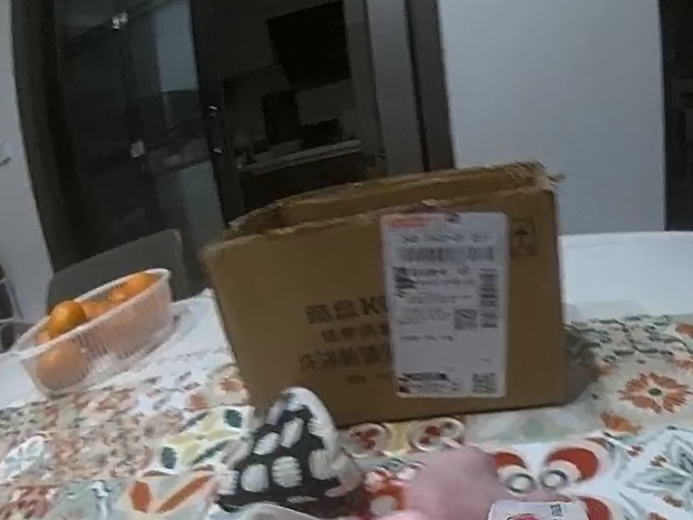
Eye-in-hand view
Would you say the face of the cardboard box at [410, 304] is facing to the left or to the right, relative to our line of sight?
Left.
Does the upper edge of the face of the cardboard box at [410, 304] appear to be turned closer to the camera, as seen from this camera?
Yes.
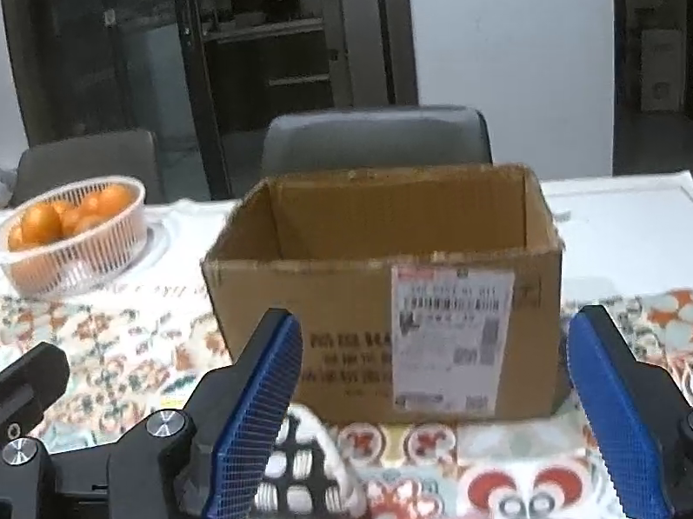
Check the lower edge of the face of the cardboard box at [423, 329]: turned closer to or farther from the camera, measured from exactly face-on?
Farther.
